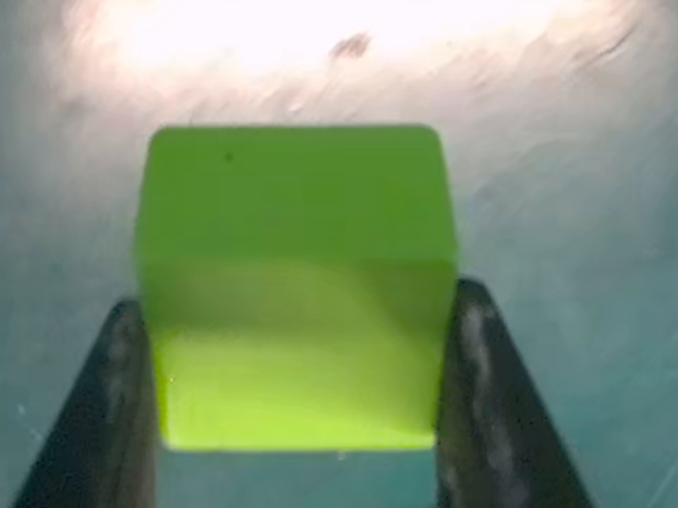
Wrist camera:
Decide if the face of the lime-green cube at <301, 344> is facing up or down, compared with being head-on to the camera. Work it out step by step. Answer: Normal (right, down, forward): x=0.02, y=0.74, z=-0.67
Result: Down
